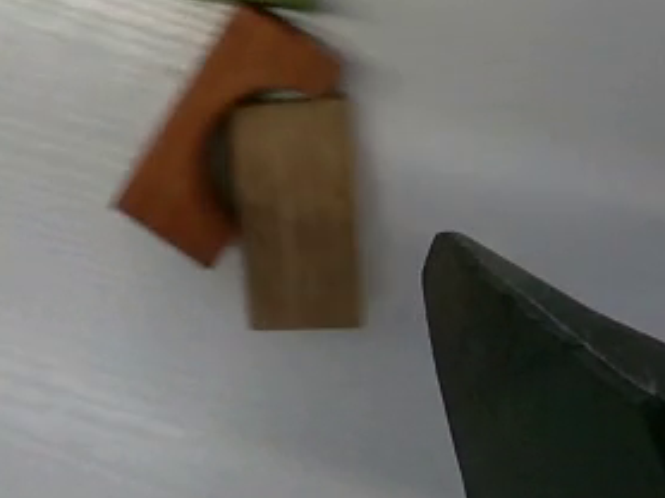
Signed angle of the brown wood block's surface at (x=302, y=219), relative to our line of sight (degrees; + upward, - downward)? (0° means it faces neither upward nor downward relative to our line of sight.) -9
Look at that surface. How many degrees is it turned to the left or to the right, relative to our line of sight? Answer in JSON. {"direction": "left", "degrees": 3}
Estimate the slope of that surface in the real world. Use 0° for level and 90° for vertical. 2 degrees
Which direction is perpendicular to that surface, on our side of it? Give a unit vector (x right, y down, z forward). (-0.02, 0.19, -0.98)
